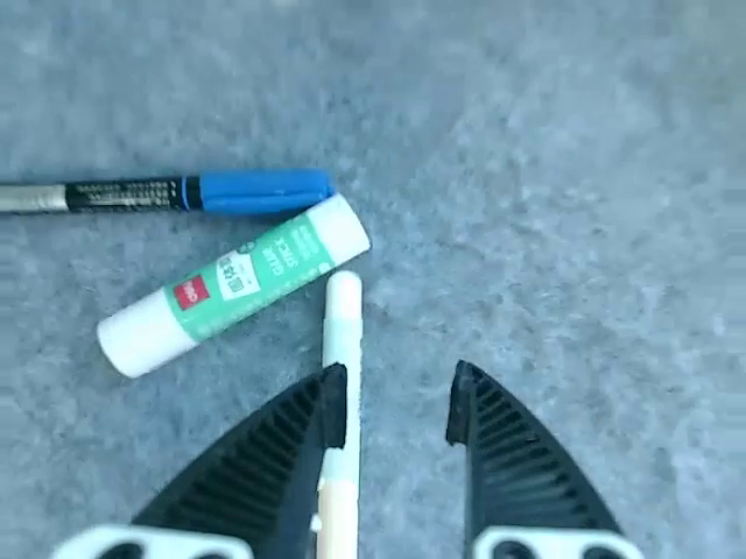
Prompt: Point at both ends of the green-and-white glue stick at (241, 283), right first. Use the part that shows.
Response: (358, 218) and (108, 357)

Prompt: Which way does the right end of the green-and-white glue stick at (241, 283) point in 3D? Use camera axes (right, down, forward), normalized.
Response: x=0.86, y=-0.50, z=0.11

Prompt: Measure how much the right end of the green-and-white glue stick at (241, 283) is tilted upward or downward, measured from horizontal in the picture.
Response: up by 29 deg

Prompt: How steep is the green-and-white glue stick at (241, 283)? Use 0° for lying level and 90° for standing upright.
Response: 1 deg

